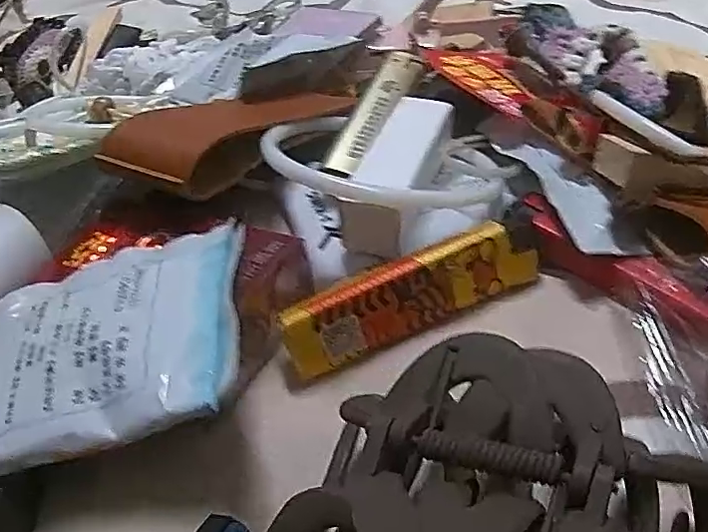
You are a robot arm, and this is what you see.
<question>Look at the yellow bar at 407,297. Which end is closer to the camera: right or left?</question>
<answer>the left end</answer>
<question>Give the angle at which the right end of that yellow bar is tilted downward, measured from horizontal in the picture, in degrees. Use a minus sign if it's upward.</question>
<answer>-24</answer>
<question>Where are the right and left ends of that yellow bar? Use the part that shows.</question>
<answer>533,242 and 282,356</answer>
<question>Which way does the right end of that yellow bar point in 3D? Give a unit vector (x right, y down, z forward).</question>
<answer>[0.91, -0.39, 0.17]</answer>
